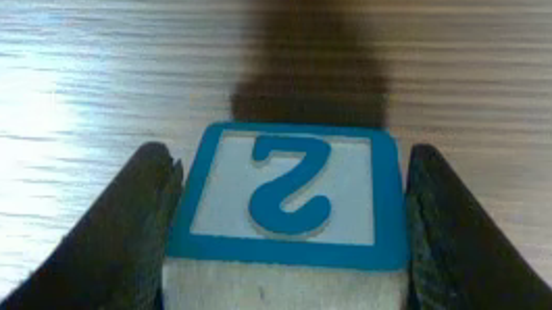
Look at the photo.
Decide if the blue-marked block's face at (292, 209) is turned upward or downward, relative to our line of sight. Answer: upward
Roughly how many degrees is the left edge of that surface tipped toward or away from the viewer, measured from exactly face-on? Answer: 0 deg
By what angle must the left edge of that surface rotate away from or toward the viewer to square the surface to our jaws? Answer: turn it 1 deg toward the viewer
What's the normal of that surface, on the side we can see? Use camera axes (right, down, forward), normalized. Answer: [-0.01, -0.76, -0.65]
